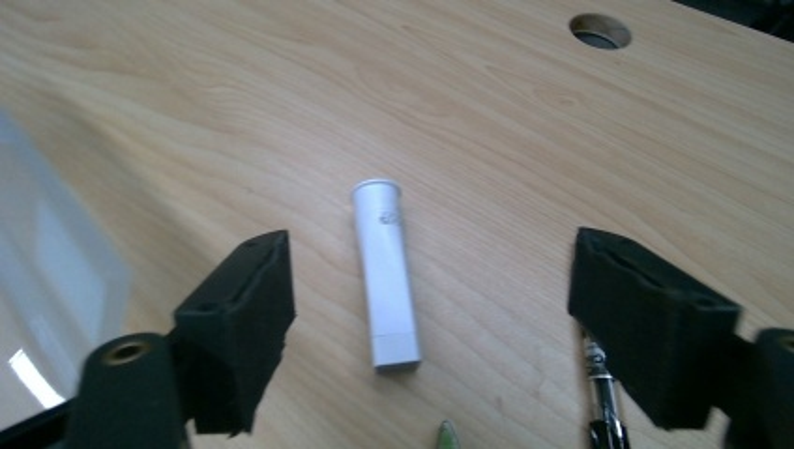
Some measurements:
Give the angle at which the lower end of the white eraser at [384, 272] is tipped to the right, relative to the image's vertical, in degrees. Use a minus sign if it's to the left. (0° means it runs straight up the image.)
8
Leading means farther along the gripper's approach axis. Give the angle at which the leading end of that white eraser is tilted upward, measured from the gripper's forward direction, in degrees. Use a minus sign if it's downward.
44
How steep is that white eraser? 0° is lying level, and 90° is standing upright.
4°
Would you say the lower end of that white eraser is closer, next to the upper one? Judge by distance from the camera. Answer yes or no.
Yes
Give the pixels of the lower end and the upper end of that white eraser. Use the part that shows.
[397, 370] and [372, 179]
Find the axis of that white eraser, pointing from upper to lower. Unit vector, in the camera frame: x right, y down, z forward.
(0.14, 0.87, -0.47)
